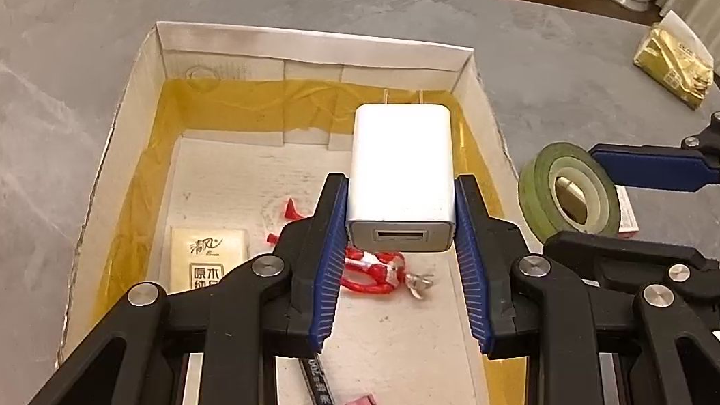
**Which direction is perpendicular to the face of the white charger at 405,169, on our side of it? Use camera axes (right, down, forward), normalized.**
x=-0.05, y=-0.46, z=-0.89

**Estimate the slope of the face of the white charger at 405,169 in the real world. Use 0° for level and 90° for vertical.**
12 degrees

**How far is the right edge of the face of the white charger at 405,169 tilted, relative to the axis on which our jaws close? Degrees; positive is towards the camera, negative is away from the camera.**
0

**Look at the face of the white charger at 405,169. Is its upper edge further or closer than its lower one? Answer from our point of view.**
further

